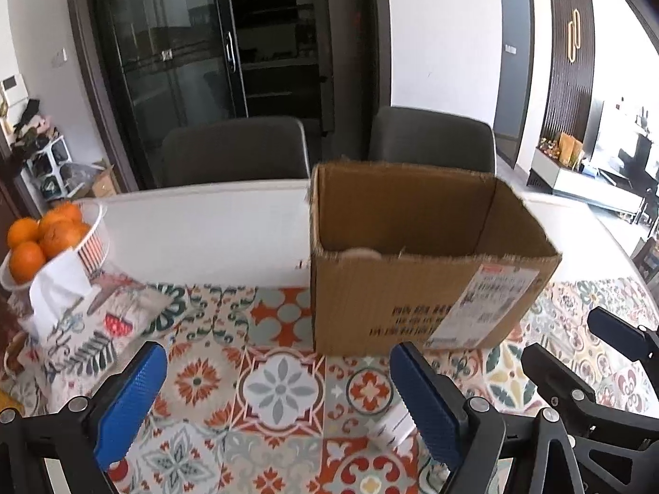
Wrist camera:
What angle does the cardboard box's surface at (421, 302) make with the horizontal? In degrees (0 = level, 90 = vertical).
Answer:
89°
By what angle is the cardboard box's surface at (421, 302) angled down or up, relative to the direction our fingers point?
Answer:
down by 31°
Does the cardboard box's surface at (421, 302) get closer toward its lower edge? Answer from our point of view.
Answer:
nope
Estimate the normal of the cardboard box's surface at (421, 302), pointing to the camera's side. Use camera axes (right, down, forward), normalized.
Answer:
(0.01, 0.67, -0.74)
